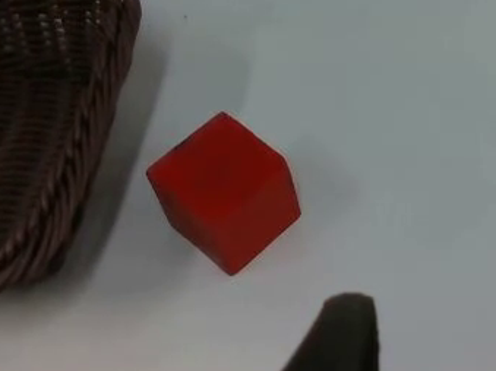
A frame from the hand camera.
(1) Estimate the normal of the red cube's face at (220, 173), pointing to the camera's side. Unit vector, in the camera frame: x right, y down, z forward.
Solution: [-0.14, -0.54, -0.83]
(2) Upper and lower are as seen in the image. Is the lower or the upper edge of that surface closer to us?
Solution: Lower.
